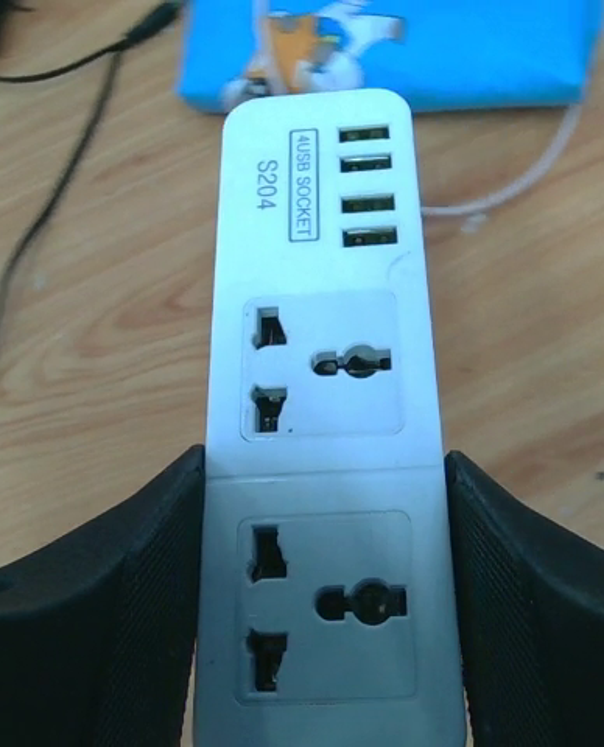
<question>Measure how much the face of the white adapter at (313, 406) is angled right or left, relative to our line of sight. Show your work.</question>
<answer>Normal (right, down, forward): x=-0.11, y=-0.39, z=-0.91
Result: Left by 6°</answer>
